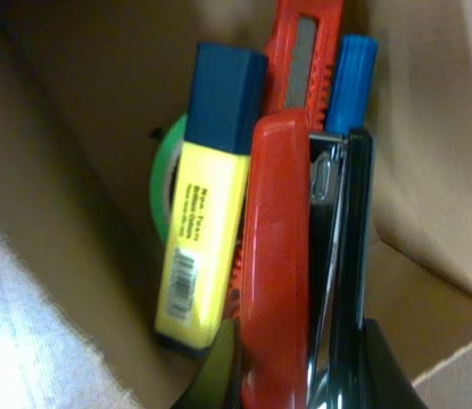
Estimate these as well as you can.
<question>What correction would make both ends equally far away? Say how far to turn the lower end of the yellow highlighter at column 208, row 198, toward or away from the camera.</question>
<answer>Turn it toward the camera by 17 deg.</answer>
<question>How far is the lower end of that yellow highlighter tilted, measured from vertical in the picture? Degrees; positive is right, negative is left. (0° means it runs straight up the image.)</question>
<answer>-10</answer>
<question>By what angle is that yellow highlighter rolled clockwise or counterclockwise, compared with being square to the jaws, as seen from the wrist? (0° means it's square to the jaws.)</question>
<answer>Clockwise by 12 deg.</answer>
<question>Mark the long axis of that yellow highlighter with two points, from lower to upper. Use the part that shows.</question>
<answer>column 182, row 354 and column 234, row 46</answer>
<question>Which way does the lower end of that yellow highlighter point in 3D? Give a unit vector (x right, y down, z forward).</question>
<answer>x=-0.17, y=0.95, z=0.25</answer>
